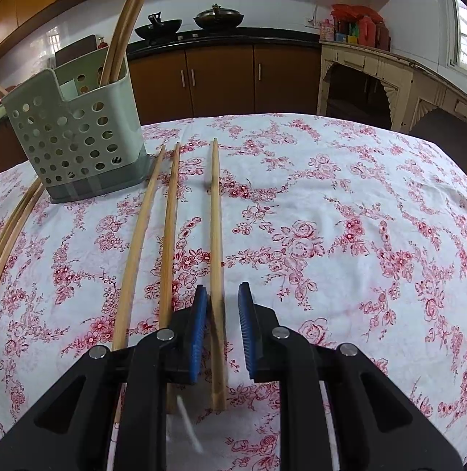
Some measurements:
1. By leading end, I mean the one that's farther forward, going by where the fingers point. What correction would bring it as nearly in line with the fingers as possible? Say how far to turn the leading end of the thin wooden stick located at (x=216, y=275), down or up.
turn it 35° down
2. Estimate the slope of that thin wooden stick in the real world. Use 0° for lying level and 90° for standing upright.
0°
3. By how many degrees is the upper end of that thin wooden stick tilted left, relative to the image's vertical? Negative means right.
1
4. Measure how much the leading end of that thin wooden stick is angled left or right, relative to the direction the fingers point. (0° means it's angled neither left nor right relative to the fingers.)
2° left
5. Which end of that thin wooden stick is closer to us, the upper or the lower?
lower
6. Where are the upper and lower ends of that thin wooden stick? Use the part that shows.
(x=215, y=138) and (x=220, y=410)
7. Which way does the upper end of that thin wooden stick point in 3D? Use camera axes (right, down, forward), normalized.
(-0.06, -0.76, 0.65)
